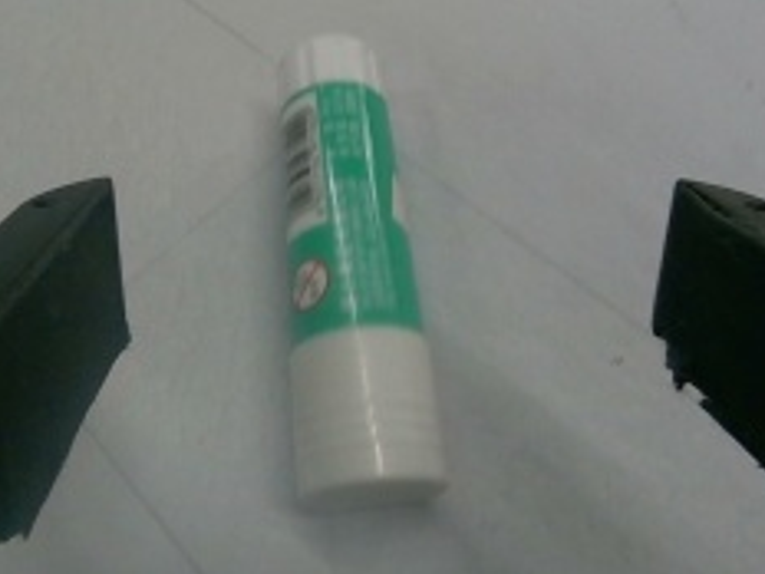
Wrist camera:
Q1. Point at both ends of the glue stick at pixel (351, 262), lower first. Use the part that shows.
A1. (372, 504) and (330, 36)

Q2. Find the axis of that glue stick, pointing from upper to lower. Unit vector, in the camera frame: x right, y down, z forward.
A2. (0.10, 0.91, -0.40)

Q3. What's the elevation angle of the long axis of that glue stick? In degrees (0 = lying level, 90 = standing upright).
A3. 1 degree

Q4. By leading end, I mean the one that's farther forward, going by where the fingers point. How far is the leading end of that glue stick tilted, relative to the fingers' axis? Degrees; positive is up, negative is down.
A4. 40

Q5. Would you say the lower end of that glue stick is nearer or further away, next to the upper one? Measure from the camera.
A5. nearer

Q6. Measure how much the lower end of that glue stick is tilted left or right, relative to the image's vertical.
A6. 5 degrees right

